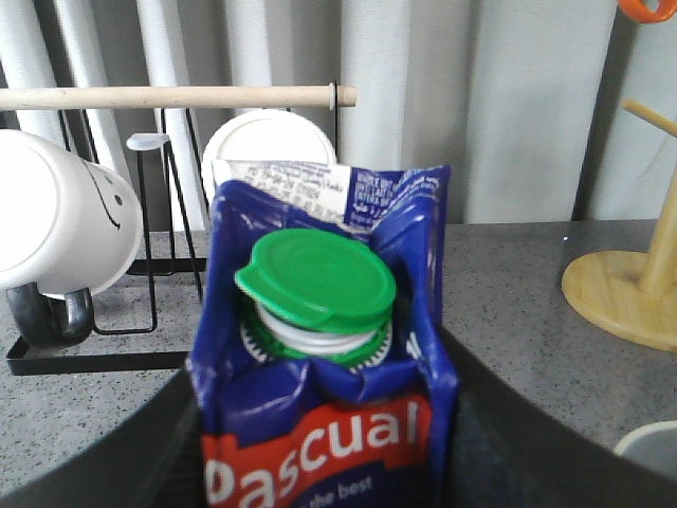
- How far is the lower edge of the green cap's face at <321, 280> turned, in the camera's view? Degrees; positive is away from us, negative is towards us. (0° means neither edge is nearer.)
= -53
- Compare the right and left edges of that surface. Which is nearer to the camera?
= Left.
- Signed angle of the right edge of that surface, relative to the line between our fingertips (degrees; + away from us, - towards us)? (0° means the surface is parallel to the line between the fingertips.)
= 10
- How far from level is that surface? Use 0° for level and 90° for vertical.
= 12°.
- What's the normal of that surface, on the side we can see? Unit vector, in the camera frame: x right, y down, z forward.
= x=0.22, y=-0.81, z=-0.54
